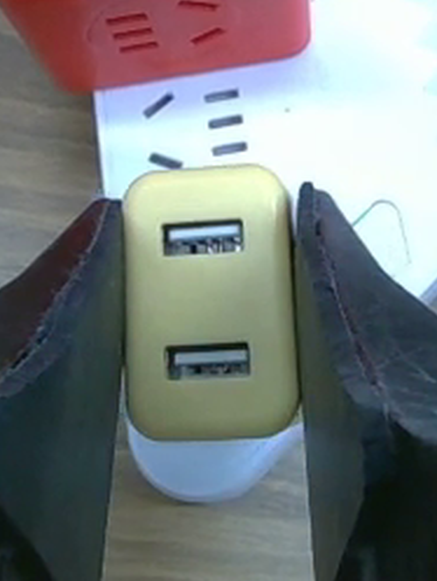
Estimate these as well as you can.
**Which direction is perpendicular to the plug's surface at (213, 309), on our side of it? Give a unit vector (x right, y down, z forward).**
(0.02, -0.02, -1.00)

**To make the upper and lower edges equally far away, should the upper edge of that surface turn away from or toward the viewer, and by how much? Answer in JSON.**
{"turn": "none", "degrees": 0}

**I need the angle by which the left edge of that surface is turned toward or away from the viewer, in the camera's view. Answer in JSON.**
{"direction": "toward", "degrees": 1}

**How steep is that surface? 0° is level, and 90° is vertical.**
9°

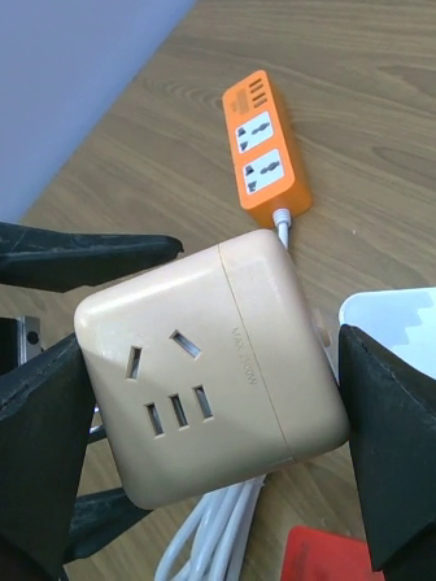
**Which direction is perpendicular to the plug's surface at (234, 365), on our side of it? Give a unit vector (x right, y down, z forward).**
(-0.18, -0.08, -0.98)

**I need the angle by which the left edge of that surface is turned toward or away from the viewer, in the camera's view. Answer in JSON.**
{"direction": "away", "degrees": 9}

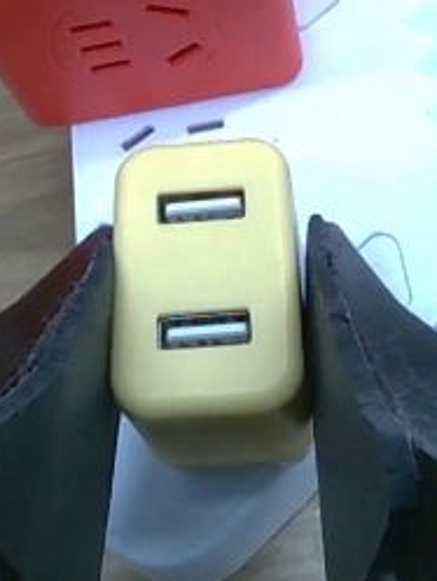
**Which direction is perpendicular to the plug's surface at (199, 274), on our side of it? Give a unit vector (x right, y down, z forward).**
(-0.08, -0.29, -0.95)

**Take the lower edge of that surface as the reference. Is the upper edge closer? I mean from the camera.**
No

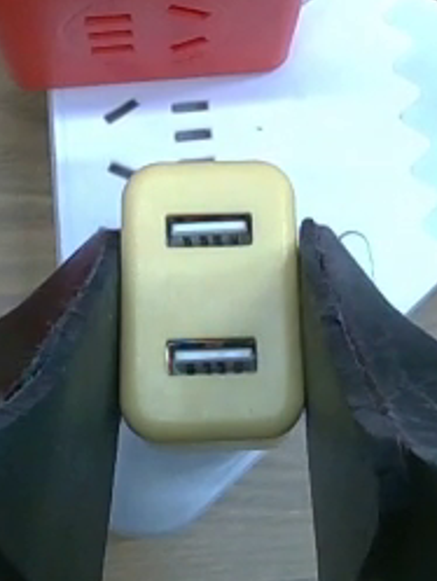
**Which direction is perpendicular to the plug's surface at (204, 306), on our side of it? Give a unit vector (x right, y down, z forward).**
(0.04, -0.18, -0.98)

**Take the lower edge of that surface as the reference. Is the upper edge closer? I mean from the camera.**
No

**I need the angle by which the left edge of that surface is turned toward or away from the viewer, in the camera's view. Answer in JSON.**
{"direction": "toward", "degrees": 2}

